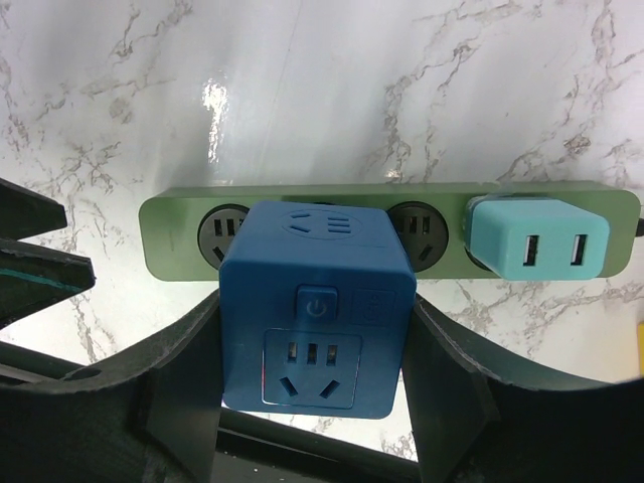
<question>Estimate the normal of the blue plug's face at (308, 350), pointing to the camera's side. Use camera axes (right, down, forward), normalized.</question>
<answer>(0.00, 0.33, -0.94)</answer>
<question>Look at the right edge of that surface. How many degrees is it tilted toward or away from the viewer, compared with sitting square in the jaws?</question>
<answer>1° toward</answer>
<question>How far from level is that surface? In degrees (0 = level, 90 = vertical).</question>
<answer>3°</answer>
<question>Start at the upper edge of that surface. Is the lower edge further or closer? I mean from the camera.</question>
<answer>further</answer>
